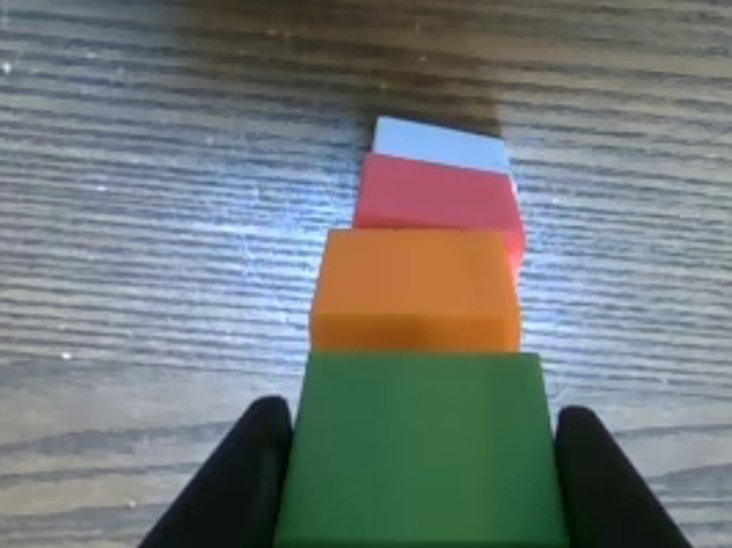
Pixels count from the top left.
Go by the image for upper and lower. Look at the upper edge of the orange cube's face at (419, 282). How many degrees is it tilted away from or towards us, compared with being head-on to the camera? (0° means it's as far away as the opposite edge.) away by 56°
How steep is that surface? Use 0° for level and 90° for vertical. 82°
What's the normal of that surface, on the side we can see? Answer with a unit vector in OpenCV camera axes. x=0.02, y=-0.83, z=-0.55
